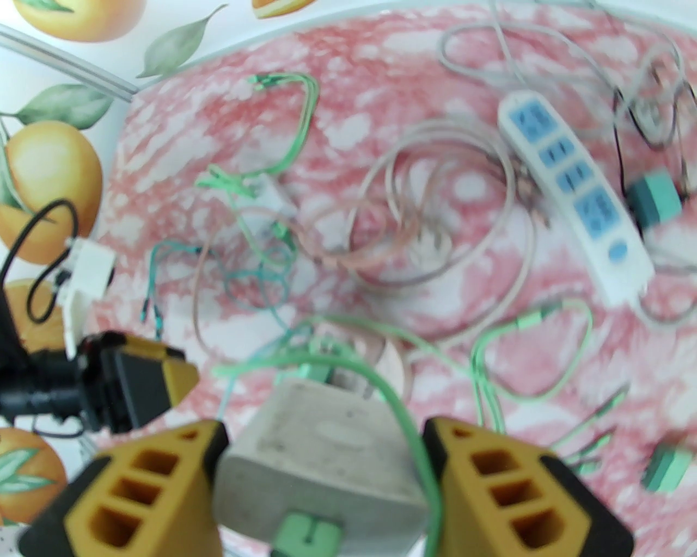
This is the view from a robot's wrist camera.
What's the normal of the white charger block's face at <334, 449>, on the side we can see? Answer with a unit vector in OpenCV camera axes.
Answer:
x=0.28, y=-0.94, z=-0.19
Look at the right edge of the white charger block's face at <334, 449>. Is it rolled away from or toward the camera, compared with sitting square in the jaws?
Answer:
away
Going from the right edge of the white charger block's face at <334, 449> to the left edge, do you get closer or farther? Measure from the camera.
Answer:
closer
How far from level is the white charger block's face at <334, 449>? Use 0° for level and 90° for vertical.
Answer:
82 degrees
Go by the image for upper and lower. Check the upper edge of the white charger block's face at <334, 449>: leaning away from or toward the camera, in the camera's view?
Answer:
away
